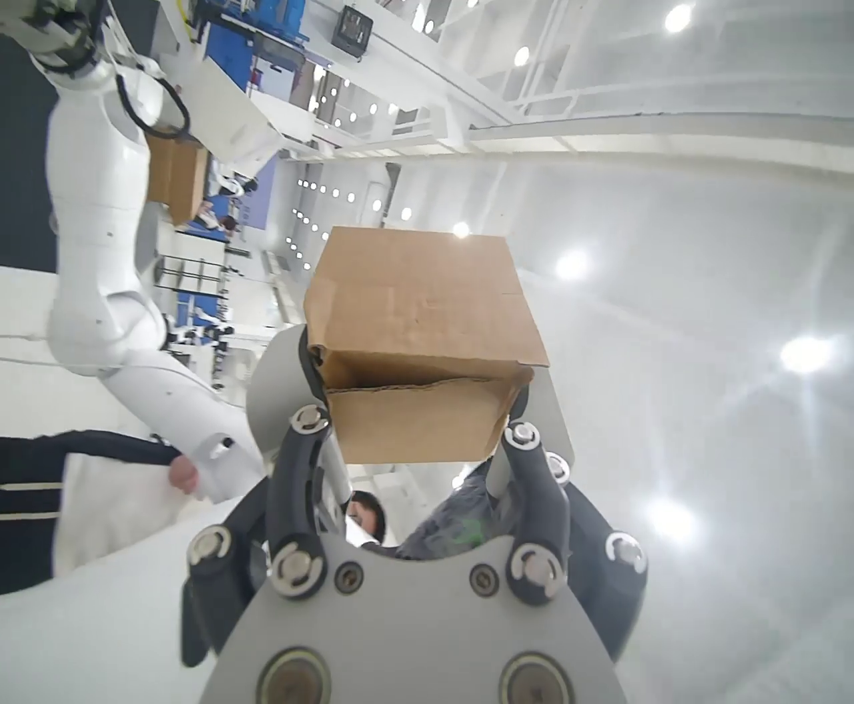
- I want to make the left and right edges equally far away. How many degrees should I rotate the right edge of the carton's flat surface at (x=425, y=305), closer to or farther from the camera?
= turn it closer to the camera by 7 degrees
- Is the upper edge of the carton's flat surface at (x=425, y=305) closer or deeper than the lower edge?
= deeper
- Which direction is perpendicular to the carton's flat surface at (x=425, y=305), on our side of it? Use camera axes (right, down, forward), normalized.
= [0.10, -0.62, -0.78]
